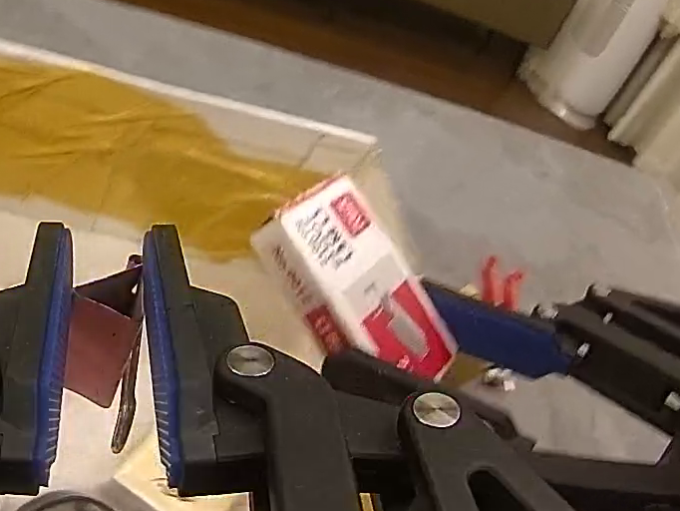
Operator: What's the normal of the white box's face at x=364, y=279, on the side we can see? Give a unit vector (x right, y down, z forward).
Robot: x=0.63, y=-0.38, z=-0.67
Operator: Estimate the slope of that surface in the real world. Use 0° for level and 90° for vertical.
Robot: 14°
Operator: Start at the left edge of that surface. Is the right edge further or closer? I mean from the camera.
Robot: further
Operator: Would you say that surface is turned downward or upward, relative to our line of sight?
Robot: up
